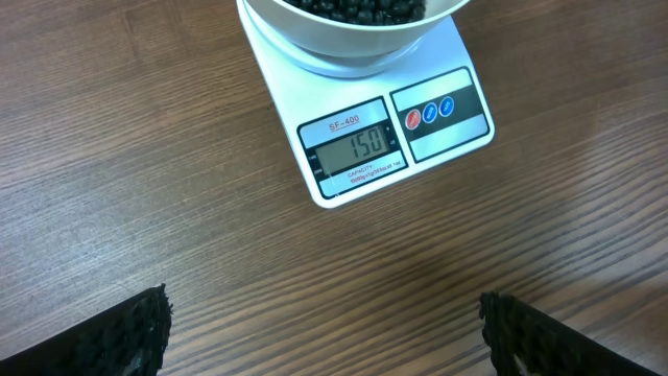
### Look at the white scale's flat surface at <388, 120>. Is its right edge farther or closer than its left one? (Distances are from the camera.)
Farther.

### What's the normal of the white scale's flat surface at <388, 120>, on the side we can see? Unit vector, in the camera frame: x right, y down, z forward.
(0.17, -0.01, -0.99)

